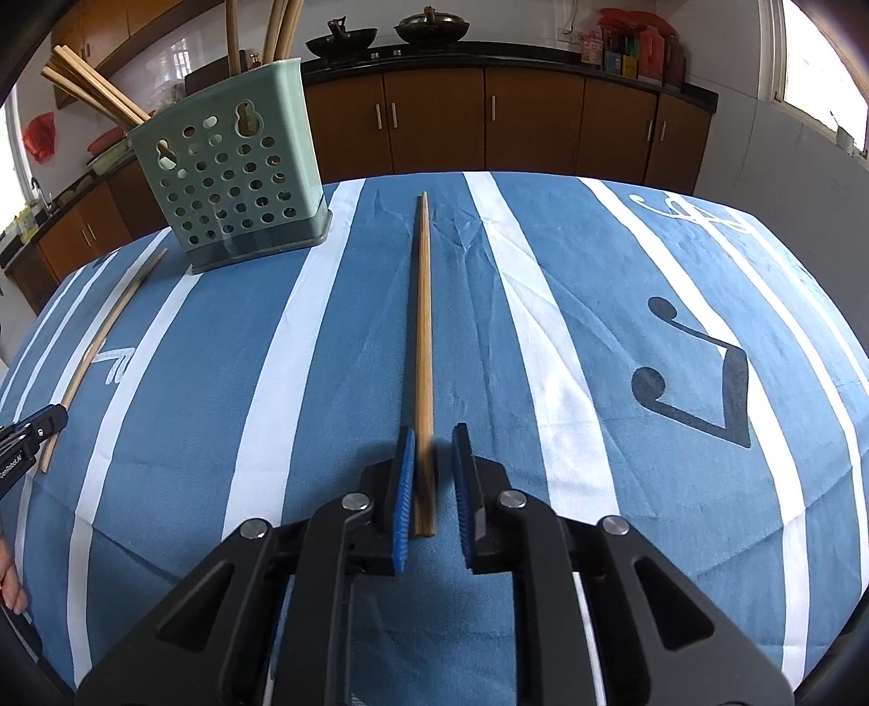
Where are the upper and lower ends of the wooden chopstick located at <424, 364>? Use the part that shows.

<424, 191> and <425, 536>

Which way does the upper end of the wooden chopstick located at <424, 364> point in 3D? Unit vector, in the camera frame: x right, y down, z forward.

(-0.02, -0.76, 0.64)

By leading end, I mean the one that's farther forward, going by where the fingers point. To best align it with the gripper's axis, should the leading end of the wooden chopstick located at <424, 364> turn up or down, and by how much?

turn it down by 35°

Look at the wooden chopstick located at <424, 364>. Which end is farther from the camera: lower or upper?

the upper end

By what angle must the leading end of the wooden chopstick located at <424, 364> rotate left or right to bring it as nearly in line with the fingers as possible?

turn it right by 2°

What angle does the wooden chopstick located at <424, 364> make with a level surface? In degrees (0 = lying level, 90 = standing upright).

0°

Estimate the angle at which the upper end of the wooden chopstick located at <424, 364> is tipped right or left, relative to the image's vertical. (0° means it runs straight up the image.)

0°

